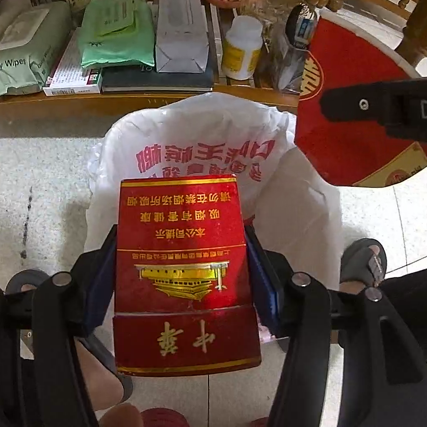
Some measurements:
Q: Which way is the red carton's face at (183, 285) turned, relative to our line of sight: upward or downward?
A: up
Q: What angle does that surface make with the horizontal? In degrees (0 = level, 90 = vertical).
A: 12 deg
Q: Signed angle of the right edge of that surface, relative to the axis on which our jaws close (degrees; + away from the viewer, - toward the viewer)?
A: -2
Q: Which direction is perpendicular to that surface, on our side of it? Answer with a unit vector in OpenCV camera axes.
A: x=0.09, y=-0.43, z=-0.90
